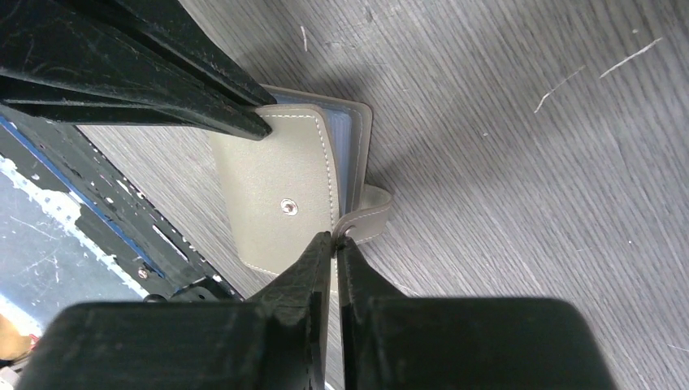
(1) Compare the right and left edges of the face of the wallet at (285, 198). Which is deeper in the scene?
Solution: Left.
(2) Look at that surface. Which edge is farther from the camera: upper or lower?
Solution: Lower.
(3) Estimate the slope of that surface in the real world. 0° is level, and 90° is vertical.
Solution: 4°.
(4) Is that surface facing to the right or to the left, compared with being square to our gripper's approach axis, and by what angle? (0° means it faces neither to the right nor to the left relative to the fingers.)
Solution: 25° left.
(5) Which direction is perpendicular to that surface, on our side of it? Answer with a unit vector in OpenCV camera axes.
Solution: [-0.40, 0.54, -0.74]
